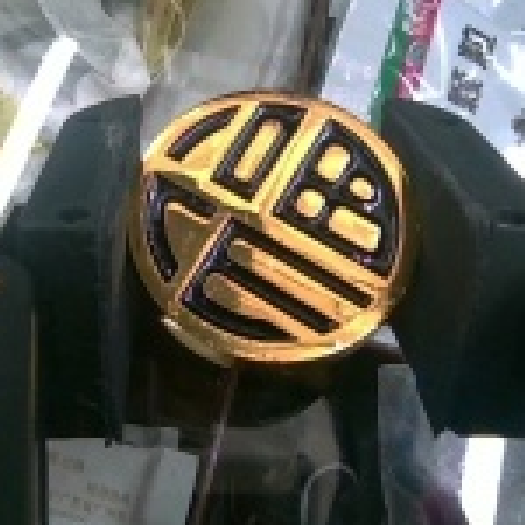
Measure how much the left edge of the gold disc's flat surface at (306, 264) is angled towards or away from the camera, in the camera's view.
towards by 6°
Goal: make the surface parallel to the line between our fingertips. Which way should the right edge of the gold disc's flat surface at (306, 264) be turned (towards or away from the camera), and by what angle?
turn it away from the camera by 3°
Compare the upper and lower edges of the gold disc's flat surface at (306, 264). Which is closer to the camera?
lower
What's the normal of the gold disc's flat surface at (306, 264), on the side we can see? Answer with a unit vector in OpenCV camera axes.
x=0.04, y=-0.27, z=-0.96
